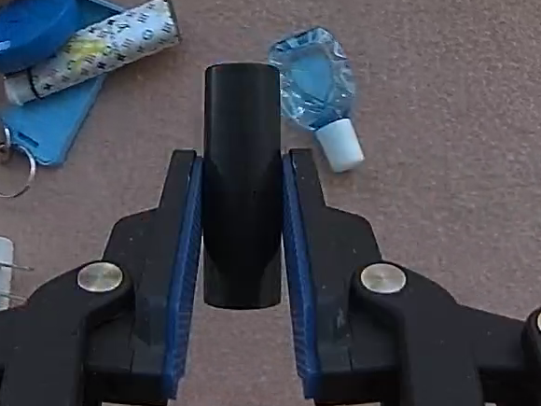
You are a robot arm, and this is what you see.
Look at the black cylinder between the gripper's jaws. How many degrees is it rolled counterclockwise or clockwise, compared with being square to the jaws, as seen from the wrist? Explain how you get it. Ends: upper <244, 63>; lower <241, 308>
Axis, lower to upper (right, down, forward): x=0.01, y=-1.00, z=-0.01
Fingers: x=-0.05, y=-0.54, z=0.84
Result: 1° clockwise
